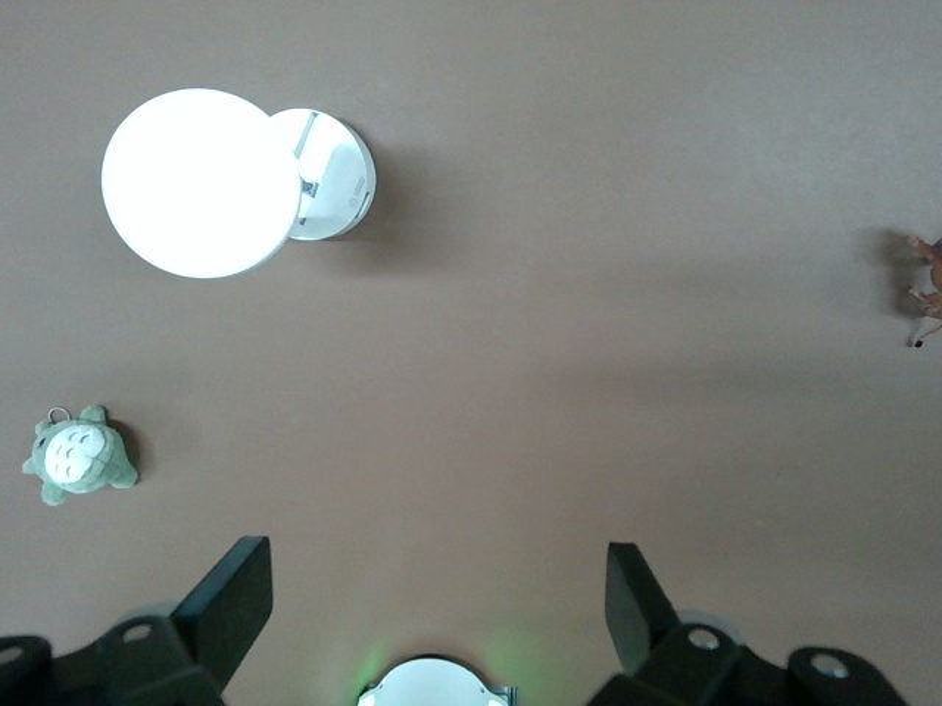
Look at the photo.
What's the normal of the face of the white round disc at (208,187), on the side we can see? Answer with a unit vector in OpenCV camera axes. (0.12, 0.03, -0.99)
